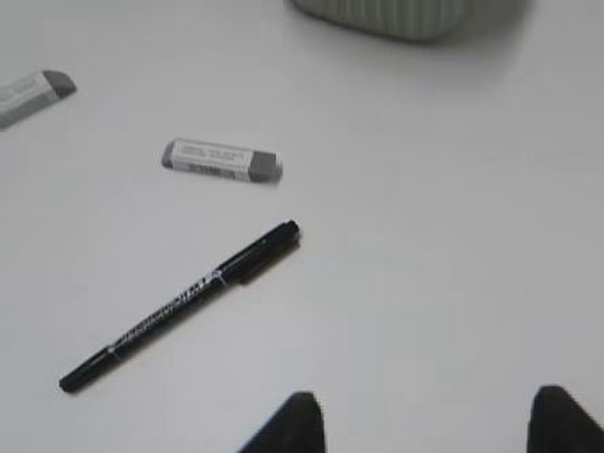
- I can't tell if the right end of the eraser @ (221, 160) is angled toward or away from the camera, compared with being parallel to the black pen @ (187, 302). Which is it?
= toward
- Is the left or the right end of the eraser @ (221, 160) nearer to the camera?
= right
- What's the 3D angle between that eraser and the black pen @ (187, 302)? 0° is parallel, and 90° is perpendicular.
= 50 degrees
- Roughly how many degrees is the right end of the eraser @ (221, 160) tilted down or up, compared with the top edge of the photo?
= 10 degrees down
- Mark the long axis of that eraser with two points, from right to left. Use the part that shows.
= (277, 170) and (163, 150)
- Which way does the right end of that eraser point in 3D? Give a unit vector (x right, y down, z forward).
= [0.96, 0.15, -0.22]
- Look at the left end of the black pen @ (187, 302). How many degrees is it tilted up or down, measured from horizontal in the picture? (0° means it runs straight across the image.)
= 34 degrees down
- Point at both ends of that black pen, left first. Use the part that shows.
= (61, 387) and (298, 227)
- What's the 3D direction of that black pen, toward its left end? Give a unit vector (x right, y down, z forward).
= [-0.80, 0.56, -0.20]
